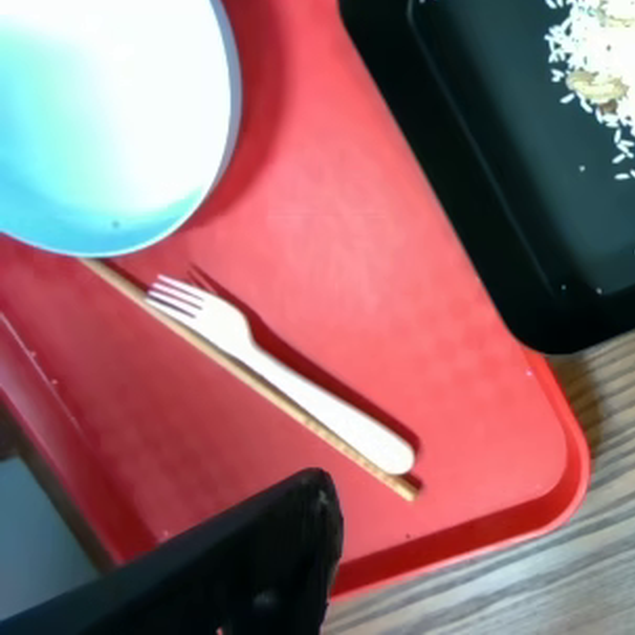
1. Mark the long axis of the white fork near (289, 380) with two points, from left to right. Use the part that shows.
(155, 279) and (410, 470)
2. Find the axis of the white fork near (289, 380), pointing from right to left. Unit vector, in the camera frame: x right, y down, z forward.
x=-0.74, y=-0.62, z=0.26
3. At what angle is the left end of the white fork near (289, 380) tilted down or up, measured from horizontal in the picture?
Up by 37°
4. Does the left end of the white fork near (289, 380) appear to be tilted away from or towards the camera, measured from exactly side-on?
Away
